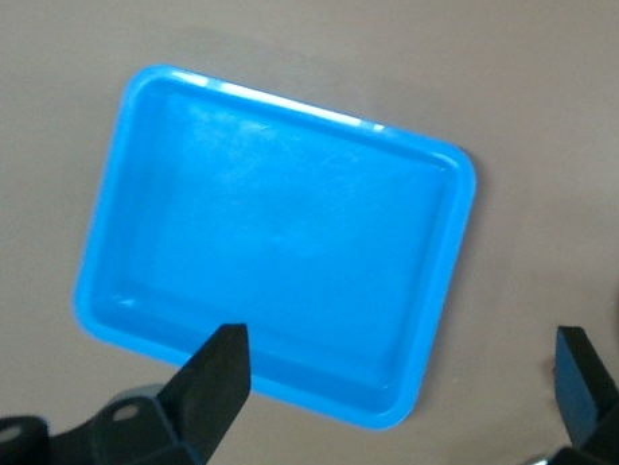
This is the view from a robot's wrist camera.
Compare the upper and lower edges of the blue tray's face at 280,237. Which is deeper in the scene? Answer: the lower edge
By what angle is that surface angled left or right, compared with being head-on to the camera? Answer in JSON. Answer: {"direction": "left", "degrees": 21}
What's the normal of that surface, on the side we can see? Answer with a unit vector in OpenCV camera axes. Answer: [-0.30, 0.16, -0.94]
